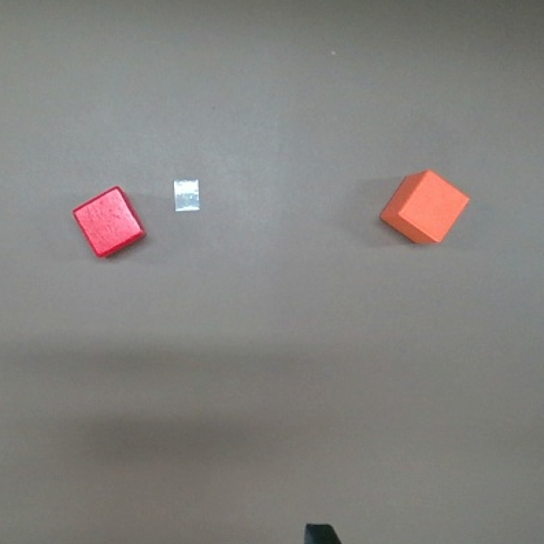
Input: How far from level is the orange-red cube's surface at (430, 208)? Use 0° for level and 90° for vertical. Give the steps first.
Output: Normal (right, down, forward): [0.14, 0.08, -0.99]
Up: [0.17, 0.04, -0.98]
Result: 3 deg
